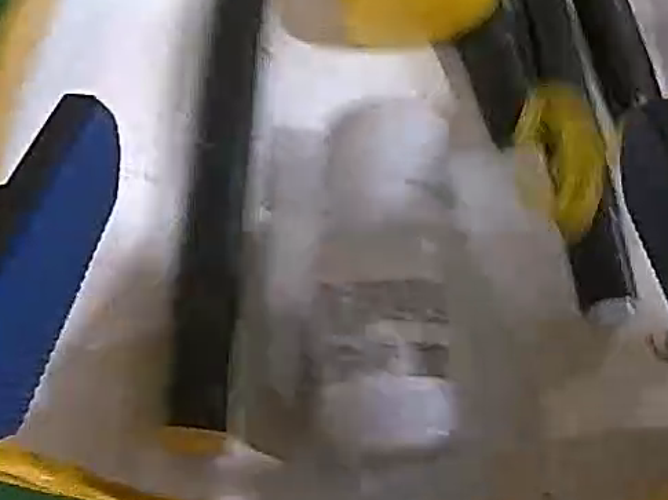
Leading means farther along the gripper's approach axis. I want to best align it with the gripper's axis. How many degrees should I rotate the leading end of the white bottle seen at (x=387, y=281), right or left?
Turn it 2 deg left.

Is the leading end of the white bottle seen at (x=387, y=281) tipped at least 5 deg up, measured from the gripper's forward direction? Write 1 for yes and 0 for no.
1

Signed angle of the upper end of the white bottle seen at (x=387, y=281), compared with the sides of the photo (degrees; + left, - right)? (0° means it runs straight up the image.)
-1

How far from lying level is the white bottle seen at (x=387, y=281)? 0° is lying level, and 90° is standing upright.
10 deg.

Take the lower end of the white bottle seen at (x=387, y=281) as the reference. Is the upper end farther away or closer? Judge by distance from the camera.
Farther away.

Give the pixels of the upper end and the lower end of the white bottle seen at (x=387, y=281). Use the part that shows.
(x=390, y=100) and (x=382, y=460)

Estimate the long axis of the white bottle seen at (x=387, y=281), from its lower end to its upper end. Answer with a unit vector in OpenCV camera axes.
x=0.06, y=-0.86, z=0.51

